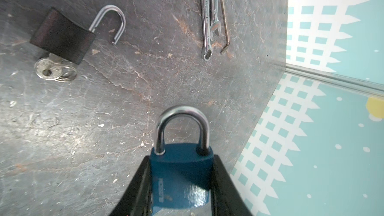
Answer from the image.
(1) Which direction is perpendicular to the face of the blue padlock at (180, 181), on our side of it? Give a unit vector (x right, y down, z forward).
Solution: x=0.08, y=0.39, z=-0.92
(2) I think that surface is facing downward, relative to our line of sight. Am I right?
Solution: yes
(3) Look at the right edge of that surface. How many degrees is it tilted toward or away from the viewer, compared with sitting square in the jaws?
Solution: 1° toward
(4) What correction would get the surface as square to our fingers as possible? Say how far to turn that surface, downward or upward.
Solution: turn it 13° down
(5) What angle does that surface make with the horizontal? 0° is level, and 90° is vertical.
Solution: 42°
